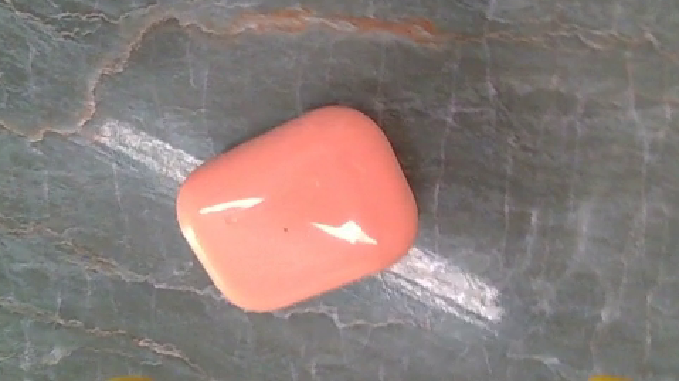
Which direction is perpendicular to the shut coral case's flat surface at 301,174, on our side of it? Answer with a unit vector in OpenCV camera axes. [-0.13, 0.09, -0.99]
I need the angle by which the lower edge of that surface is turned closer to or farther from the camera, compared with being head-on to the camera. 4° farther from the camera
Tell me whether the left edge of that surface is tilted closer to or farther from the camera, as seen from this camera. Farther from the camera
